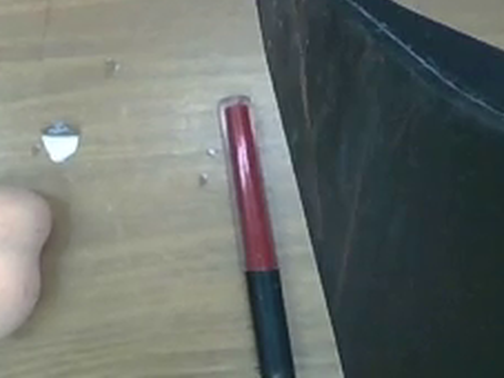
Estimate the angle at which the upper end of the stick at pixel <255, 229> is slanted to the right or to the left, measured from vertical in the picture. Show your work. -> Ends: upper <232, 98>; lower <280, 377>
Result: to the left by 10 degrees
